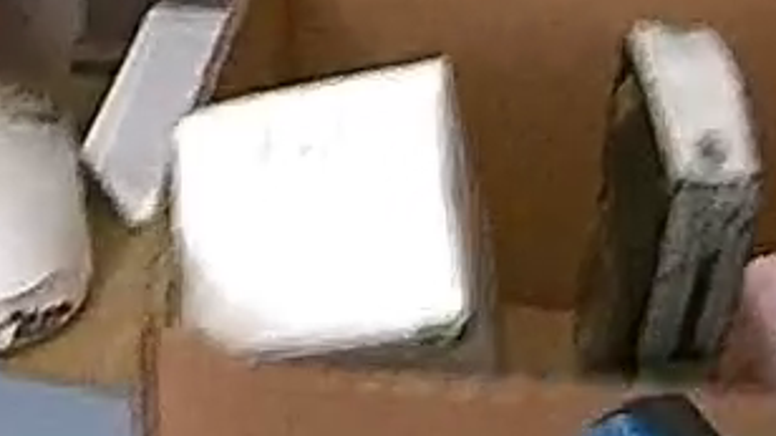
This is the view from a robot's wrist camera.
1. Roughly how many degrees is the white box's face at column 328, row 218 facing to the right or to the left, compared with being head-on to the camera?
14° left
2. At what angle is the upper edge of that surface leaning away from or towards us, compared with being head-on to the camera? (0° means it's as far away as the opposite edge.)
31° away
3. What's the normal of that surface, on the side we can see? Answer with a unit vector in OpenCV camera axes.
[-0.17, -0.50, -0.85]
